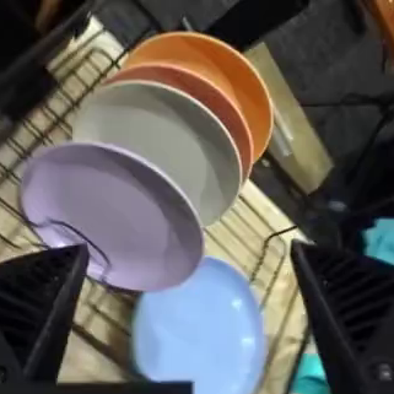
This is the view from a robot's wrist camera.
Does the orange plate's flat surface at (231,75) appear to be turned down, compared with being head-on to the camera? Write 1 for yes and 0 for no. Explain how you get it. Normal (right, down, forward): x=-0.27, y=0.66, z=-0.70
Result: 1
